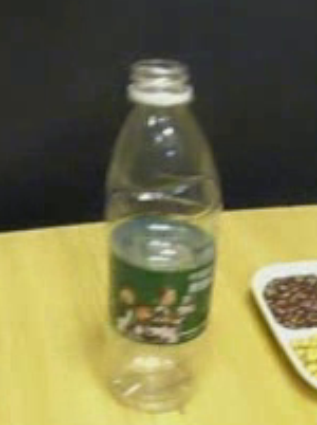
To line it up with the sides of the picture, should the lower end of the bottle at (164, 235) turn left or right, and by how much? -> Turn it 1° right
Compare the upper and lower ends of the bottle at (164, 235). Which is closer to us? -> Upper
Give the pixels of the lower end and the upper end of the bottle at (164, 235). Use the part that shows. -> (152, 410) and (156, 60)
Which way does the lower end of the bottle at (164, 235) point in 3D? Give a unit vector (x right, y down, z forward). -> (-0.02, 0.95, 0.30)
